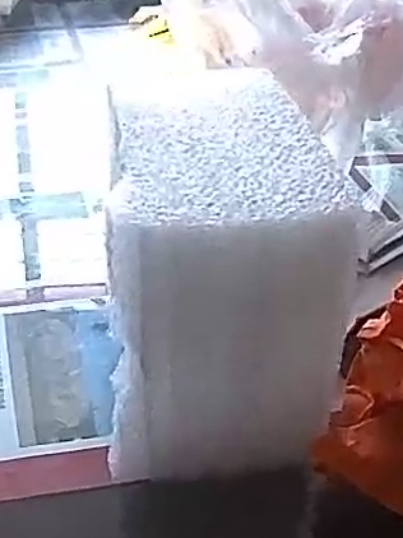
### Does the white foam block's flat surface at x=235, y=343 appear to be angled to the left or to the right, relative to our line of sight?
Right

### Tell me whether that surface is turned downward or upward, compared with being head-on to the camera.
Down

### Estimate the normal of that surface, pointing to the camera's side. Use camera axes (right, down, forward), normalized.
(0.15, 0.55, -0.82)

